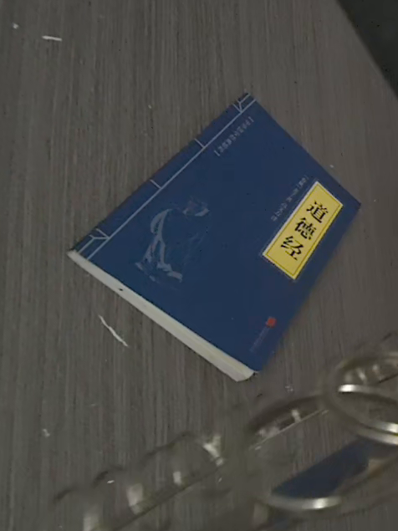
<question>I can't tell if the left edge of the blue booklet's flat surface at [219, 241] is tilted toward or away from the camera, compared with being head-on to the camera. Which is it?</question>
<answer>Toward</answer>
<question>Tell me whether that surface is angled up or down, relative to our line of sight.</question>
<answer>Up</answer>
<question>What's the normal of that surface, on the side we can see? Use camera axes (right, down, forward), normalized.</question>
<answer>[0.41, -0.34, -0.84]</answer>
